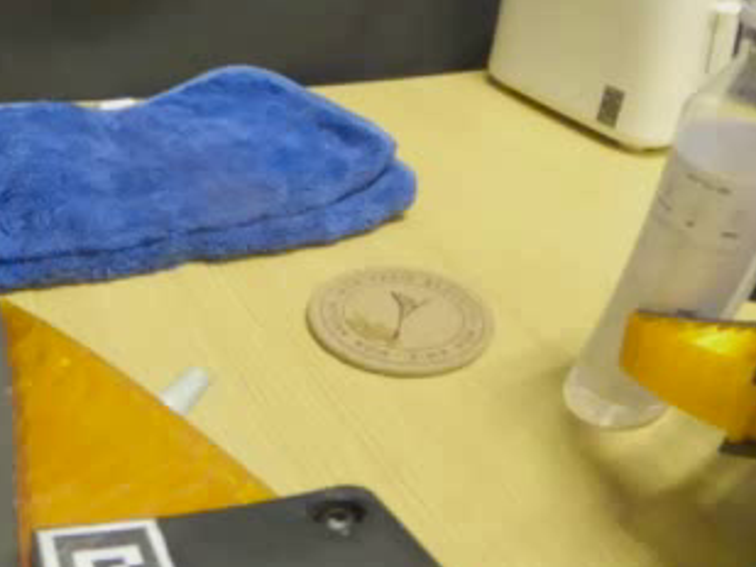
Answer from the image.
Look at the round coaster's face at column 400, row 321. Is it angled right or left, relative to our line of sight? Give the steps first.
Normal (right, down, forward): [0.22, -0.79, -0.57]
Result: right
